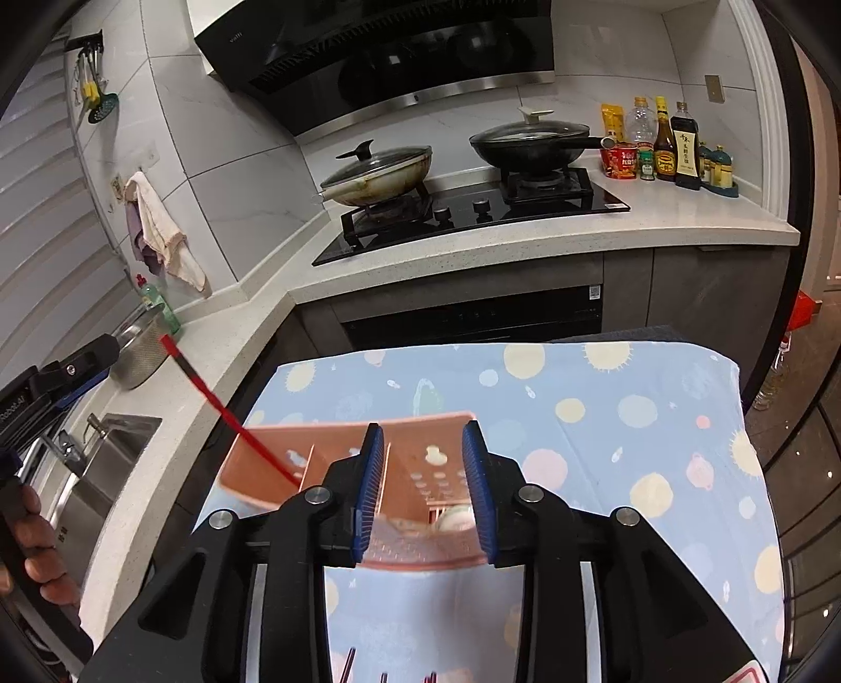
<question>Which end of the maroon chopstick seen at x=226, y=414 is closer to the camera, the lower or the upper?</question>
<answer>The upper end</answer>
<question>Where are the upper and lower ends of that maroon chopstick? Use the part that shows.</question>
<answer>x=162, y=335 and x=299, y=485</answer>
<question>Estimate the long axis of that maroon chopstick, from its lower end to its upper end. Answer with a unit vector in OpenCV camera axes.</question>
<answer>[-0.50, -0.77, -0.39]</answer>
